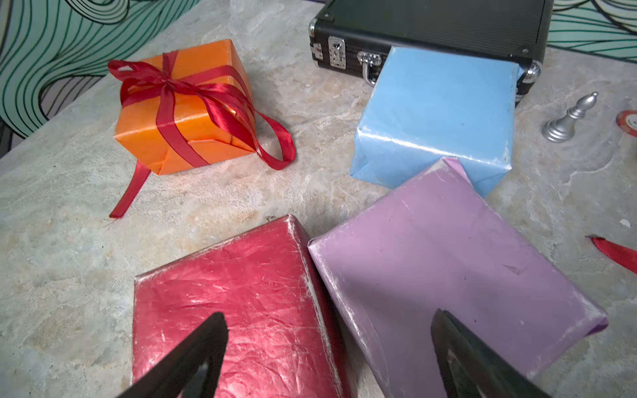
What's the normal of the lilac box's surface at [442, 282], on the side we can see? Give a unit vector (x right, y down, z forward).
[-0.11, -0.46, -0.88]
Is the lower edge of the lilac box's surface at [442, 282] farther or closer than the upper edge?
closer
